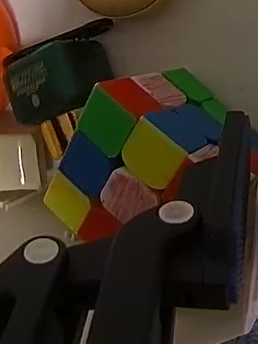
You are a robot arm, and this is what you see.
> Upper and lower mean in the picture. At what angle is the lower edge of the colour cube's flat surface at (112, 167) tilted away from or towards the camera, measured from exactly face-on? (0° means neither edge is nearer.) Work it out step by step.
Normal (right, down, forward): [-0.52, 0.22, -0.83]
Result: Away from the camera by 14 deg
